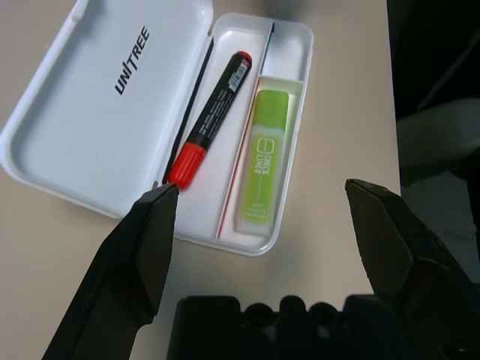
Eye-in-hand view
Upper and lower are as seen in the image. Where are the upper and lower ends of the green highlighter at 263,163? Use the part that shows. 271,90 and 254,234
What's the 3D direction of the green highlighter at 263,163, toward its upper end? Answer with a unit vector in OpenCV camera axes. x=0.13, y=-0.93, z=0.36
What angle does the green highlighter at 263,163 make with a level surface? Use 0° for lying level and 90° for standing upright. 1°
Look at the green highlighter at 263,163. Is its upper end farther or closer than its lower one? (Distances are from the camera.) Farther
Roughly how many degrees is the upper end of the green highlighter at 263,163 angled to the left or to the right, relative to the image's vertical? To the right by 7°
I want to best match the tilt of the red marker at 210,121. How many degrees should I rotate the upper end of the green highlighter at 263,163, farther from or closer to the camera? 0°
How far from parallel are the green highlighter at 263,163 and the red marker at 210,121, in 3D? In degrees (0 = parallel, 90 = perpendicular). 15°
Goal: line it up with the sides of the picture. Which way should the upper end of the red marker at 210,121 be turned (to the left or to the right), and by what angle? Turn it to the left by 28°
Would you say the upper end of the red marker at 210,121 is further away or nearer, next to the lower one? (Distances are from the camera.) Further away
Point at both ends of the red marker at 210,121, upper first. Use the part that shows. 246,52 and 176,186
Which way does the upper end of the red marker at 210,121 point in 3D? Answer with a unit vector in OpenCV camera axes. x=0.38, y=-0.86, z=0.33
